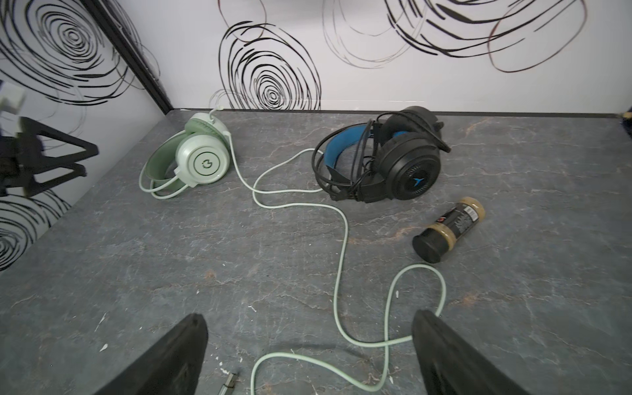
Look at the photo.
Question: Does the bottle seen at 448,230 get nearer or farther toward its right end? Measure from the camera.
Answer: farther

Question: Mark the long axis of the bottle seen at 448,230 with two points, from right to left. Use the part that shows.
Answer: 479,202 and 419,256

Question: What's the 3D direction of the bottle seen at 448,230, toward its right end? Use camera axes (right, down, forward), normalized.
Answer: x=0.81, y=-0.54, z=0.24

